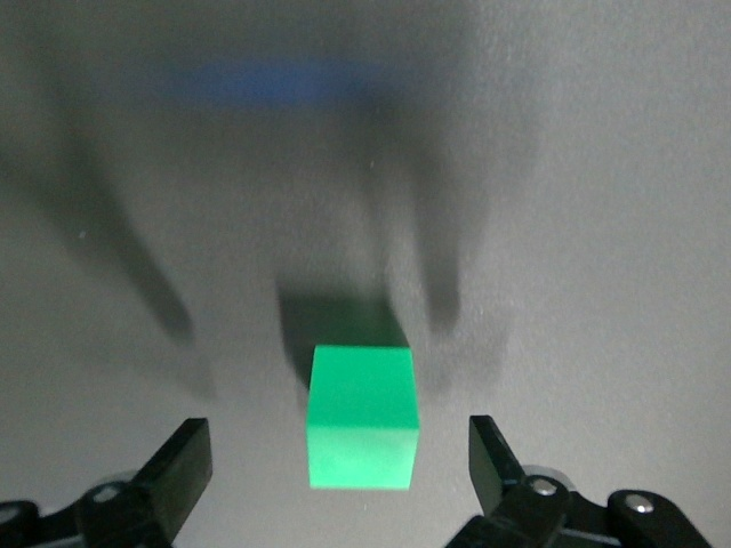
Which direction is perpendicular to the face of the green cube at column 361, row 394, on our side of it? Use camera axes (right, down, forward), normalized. x=0.04, y=-0.78, z=-0.63
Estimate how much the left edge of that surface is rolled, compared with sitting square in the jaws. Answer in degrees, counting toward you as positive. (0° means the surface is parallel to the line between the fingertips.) 4
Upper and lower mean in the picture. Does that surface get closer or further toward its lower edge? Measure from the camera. Closer.
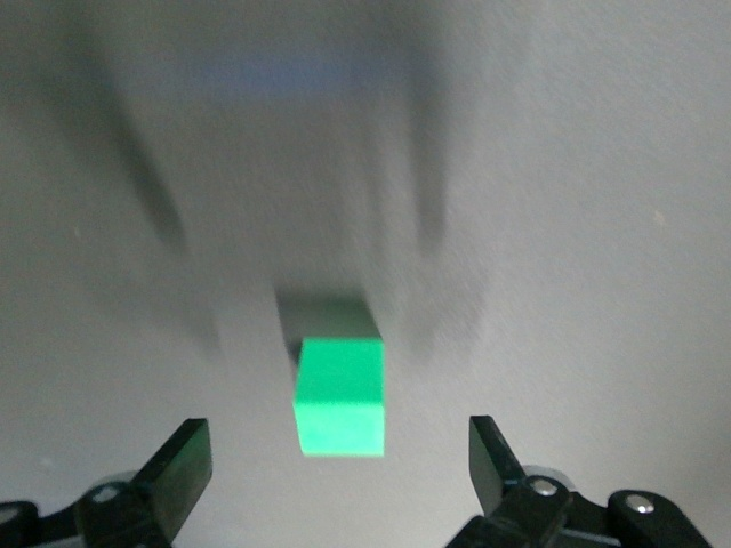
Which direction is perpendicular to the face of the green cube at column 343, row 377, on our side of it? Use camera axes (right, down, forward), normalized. x=0.04, y=-0.84, z=-0.54
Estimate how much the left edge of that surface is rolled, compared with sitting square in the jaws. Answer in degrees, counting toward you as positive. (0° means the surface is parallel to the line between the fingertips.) 3
